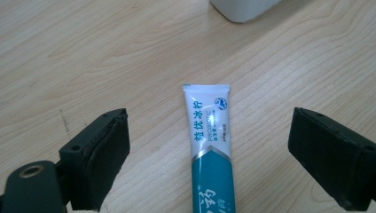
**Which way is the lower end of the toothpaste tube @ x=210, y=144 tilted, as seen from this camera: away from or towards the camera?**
towards

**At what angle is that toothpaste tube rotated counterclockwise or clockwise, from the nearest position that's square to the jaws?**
0°

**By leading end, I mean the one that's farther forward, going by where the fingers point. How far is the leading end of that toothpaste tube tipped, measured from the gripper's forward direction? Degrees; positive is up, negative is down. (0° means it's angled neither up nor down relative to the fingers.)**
48

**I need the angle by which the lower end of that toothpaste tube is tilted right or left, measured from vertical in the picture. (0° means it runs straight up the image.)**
right by 3°

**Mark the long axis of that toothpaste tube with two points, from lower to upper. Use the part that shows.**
x=213, y=212 and x=207, y=83

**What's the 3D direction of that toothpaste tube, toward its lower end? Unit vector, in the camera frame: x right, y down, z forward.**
(0.00, 0.91, -0.42)

